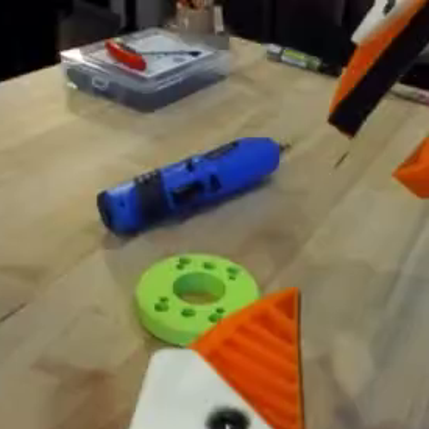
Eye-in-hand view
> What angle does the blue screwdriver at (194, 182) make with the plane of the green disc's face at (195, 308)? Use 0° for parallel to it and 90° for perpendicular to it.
2°
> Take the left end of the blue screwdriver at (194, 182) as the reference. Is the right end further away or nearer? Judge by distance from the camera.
Further away
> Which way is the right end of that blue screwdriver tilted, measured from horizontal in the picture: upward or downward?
Up
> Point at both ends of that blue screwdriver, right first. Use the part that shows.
(284, 147) and (101, 219)
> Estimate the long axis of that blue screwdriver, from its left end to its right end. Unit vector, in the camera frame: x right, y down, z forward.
(0.75, -0.34, 0.57)
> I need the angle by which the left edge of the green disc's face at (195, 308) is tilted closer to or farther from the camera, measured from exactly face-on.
Closer by 2°
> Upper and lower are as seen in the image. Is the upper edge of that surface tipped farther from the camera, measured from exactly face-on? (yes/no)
Yes
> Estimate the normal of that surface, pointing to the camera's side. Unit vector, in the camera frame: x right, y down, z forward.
(0.06, -0.85, -0.53)
